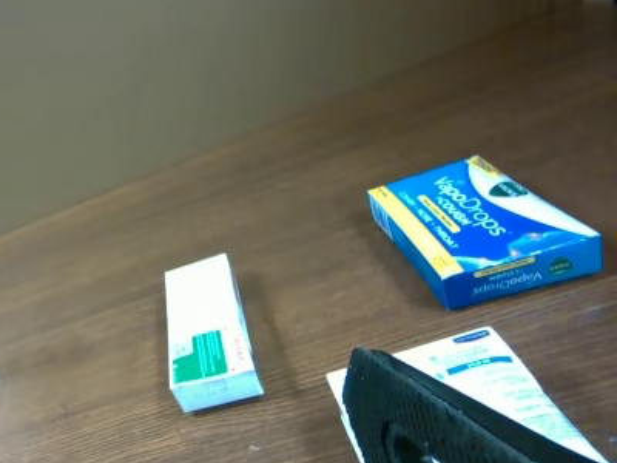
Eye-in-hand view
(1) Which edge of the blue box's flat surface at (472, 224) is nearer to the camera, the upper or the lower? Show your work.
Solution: Normal (right, down, forward): x=-0.21, y=-0.78, z=-0.59
Result: lower
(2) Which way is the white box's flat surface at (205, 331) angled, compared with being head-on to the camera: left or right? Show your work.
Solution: Normal (right, down, forward): x=-0.20, y=-0.80, z=-0.56
Result: left
